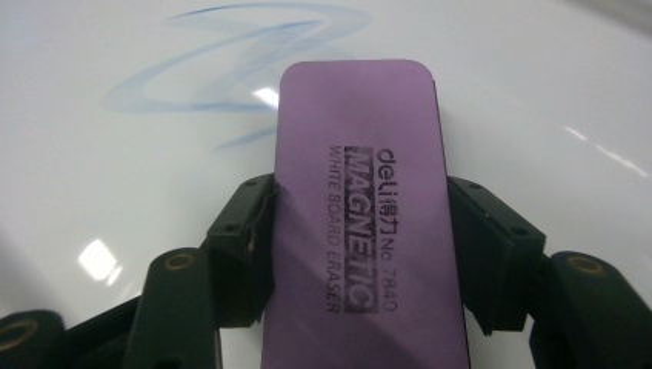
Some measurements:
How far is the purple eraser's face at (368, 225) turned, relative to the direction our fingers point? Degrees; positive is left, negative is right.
4
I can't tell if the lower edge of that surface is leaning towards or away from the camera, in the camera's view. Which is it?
Towards the camera
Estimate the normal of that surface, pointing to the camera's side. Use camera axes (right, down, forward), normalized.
x=-0.05, y=-0.33, z=-0.94
